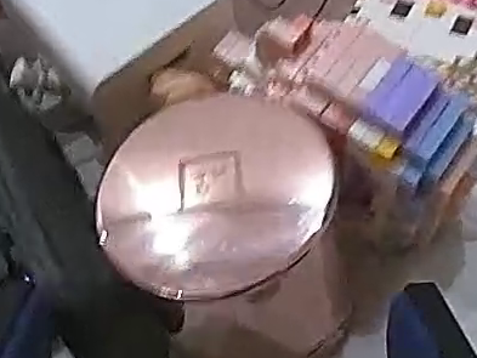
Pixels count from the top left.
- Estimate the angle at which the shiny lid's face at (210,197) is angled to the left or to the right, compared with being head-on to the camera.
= left by 15°
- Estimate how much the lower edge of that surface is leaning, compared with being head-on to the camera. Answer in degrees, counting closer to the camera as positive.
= 28
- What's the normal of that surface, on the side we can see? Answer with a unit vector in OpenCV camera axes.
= (-0.20, -0.48, -0.85)
